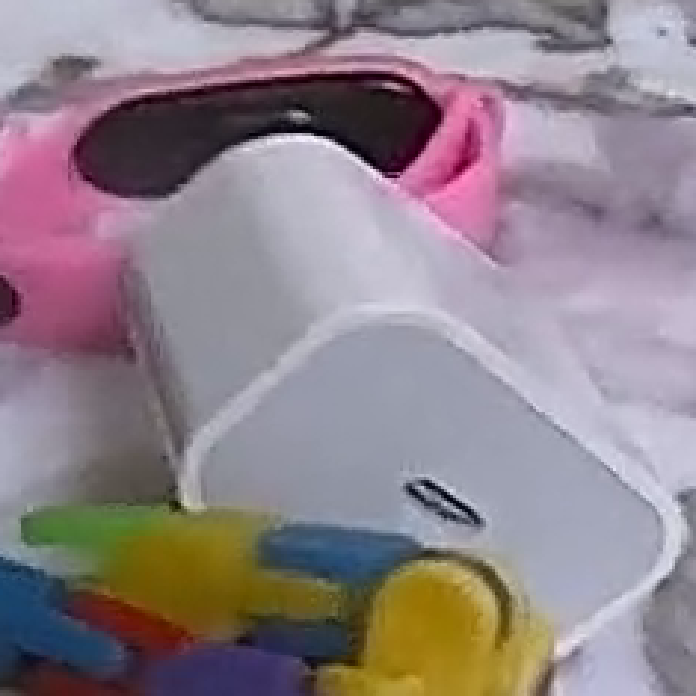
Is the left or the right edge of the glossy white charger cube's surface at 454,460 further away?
Right.
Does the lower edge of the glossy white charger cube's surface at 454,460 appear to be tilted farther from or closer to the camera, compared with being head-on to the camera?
Farther.
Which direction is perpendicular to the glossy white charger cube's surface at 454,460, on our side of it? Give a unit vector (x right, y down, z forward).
(0.26, 0.43, -0.86)
